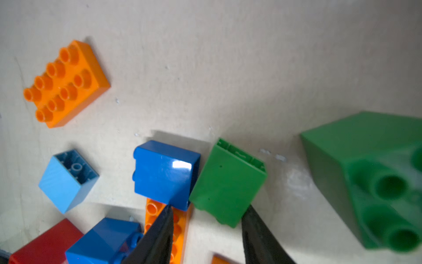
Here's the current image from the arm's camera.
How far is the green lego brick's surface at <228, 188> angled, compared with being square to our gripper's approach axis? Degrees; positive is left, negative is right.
10

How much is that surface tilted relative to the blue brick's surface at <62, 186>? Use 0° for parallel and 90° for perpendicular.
2 degrees.

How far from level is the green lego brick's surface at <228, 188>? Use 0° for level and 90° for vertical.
3 degrees.

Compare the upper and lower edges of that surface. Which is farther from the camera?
Lower.

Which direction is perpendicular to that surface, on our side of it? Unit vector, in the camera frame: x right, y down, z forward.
[-0.16, 0.19, -0.97]

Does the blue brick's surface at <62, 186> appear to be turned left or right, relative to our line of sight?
Left.

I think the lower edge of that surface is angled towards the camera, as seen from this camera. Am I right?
No.

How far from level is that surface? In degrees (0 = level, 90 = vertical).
5 degrees.

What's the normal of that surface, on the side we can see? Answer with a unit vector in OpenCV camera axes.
[-0.13, 0.18, -0.98]

